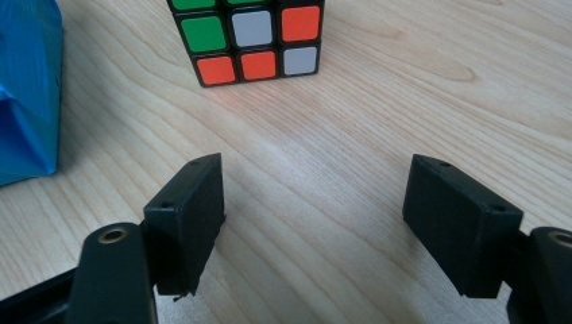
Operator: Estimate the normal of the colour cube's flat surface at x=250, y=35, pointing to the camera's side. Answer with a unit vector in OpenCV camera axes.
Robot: x=0.14, y=0.86, z=-0.49
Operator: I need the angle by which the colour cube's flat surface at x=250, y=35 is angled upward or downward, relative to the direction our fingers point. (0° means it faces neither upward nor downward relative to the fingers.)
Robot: 43° downward
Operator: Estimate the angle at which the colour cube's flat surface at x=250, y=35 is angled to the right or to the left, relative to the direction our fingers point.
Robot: 11° to the right
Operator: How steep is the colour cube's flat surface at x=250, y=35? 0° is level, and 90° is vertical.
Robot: 90°
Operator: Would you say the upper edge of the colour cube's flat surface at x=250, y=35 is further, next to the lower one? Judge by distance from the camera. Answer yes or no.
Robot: no
